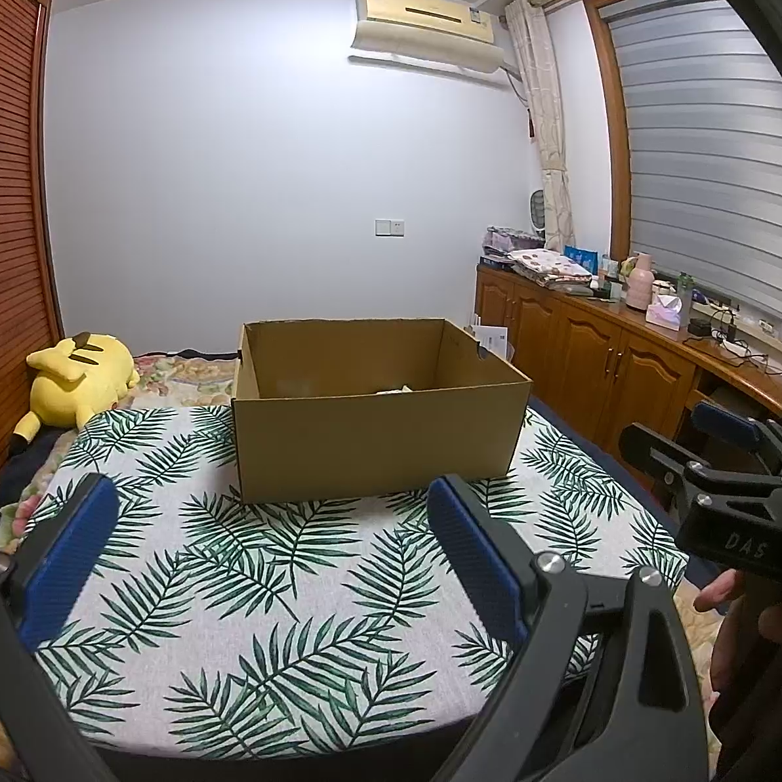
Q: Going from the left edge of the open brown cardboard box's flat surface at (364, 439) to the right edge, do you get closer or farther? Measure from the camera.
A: Farther
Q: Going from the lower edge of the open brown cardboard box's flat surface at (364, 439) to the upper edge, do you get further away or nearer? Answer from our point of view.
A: Nearer
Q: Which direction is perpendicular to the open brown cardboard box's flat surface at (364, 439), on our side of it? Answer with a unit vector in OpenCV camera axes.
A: (0.30, 0.47, -0.83)
